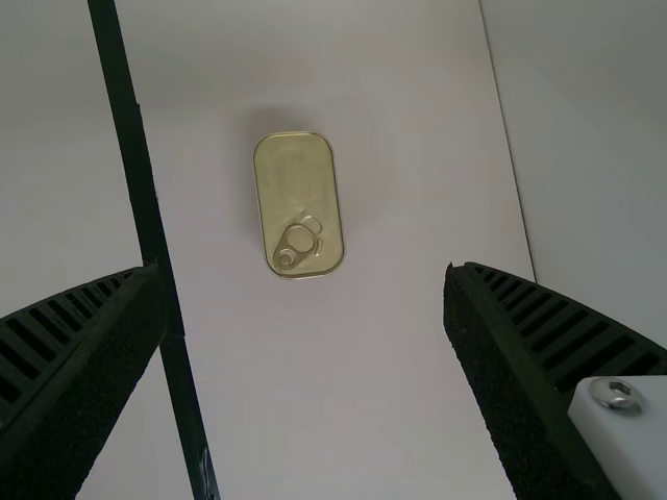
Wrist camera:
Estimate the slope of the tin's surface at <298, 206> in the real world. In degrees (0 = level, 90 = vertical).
3 degrees
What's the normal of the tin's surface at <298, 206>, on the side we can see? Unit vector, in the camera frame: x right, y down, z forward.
(0.17, 0.01, -0.99)
